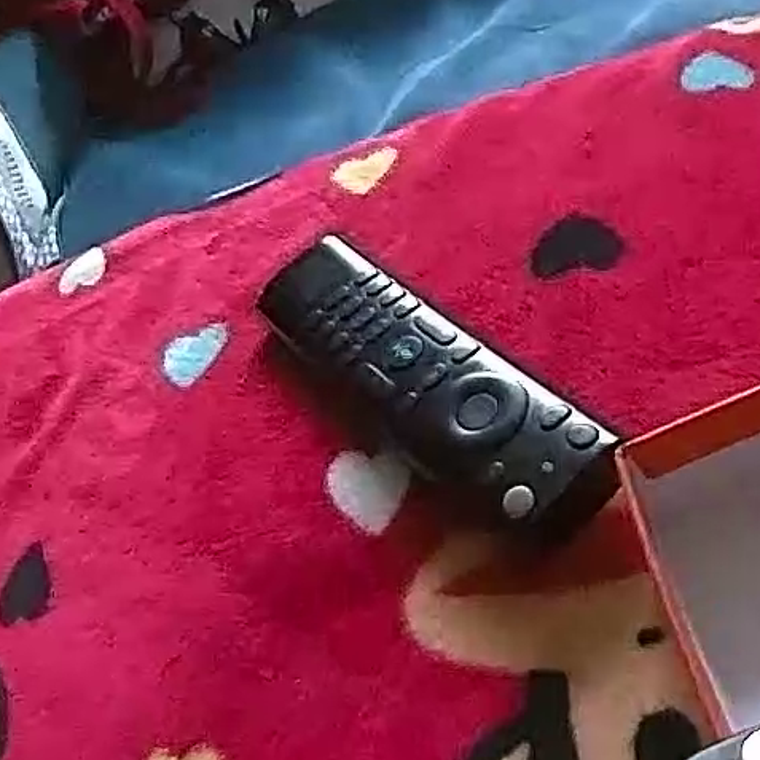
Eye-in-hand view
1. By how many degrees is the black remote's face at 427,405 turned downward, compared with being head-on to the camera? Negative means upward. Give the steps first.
Normal (right, down, forward): [-0.41, -0.65, -0.65]
Result: -43
